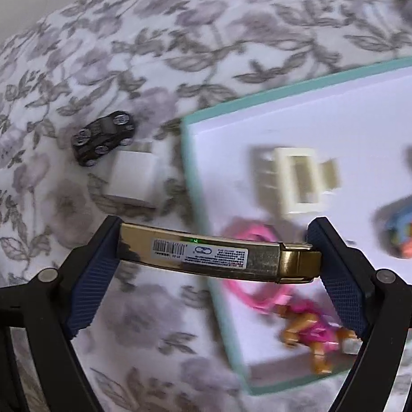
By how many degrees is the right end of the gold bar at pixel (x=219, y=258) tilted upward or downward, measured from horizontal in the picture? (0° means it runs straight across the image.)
7° down
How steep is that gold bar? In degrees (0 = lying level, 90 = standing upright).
5°
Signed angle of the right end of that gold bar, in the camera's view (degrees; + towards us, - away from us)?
4
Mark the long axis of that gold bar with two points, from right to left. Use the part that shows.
(x=320, y=265) and (x=118, y=240)
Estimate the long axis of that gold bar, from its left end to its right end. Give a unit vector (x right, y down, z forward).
x=0.98, y=0.12, z=-0.14
